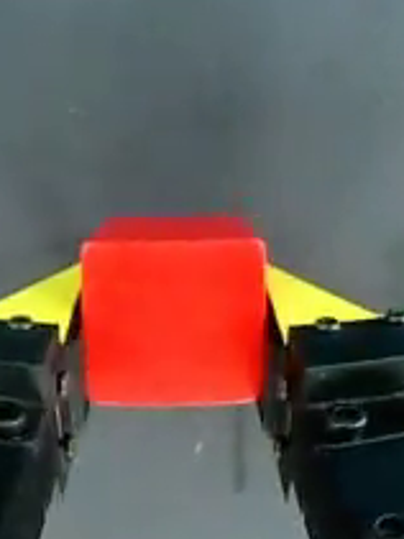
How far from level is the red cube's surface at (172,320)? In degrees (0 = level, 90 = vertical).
8°

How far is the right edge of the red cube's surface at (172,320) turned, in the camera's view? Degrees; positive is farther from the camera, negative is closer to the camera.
-4

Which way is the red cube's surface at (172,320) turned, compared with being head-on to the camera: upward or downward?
down

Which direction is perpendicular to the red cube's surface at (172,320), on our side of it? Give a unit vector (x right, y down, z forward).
(-0.02, 0.16, -0.99)

